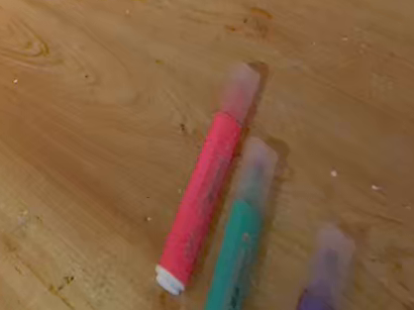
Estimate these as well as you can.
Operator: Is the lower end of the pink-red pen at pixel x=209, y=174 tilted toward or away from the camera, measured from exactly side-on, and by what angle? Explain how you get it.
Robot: Ends: lower x=167, y=290; upper x=249, y=65
Axis, upper to lower (right, down, forward): x=-0.42, y=0.83, z=-0.38
Result: 22 deg toward
